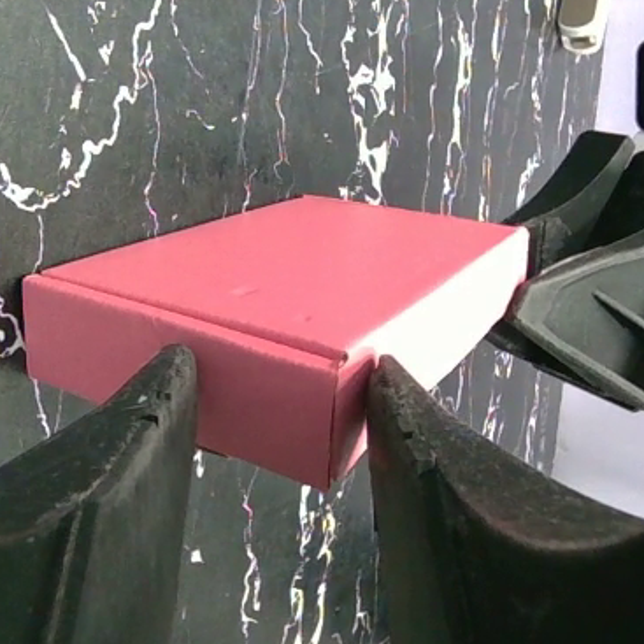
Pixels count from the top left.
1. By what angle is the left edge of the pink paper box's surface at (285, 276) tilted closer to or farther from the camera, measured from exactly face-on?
Closer to the camera by 4°.
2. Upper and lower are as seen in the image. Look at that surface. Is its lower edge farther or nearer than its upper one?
Nearer.
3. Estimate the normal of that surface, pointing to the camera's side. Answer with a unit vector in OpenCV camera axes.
x=0.03, y=-0.93, z=-0.36
